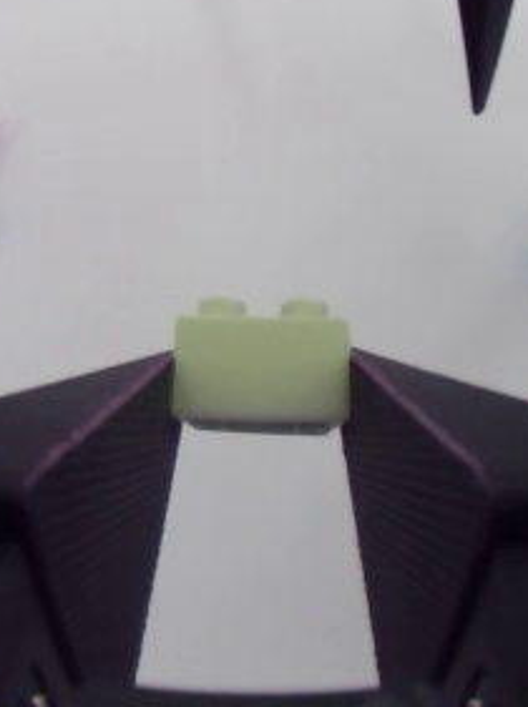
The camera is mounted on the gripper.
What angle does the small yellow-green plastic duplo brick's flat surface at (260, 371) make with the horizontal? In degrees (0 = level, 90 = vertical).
20 degrees
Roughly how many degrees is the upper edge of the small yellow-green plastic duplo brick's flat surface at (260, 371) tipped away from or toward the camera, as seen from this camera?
1 degree away
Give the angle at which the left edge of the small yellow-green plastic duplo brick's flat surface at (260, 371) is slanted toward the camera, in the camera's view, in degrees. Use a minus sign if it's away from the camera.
-1
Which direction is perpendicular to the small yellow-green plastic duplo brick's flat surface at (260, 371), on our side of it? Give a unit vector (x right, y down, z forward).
x=-0.02, y=-0.05, z=-1.00
